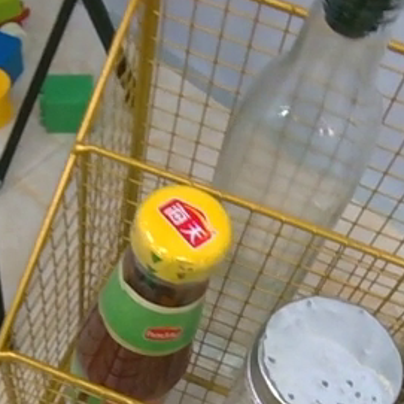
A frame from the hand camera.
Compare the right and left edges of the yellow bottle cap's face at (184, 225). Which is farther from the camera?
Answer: the right edge
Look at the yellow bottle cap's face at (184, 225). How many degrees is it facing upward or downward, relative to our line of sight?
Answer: upward by 33°
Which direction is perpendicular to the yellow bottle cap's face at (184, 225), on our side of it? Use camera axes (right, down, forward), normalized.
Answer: [0.24, -0.56, -0.79]
